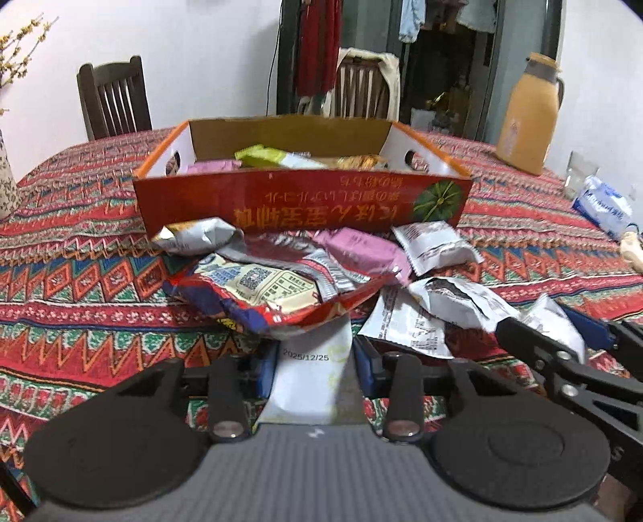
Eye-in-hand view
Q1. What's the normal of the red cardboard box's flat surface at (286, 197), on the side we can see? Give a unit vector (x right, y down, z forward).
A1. [0.17, 0.67, -0.72]

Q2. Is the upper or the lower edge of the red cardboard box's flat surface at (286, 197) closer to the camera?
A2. The upper edge

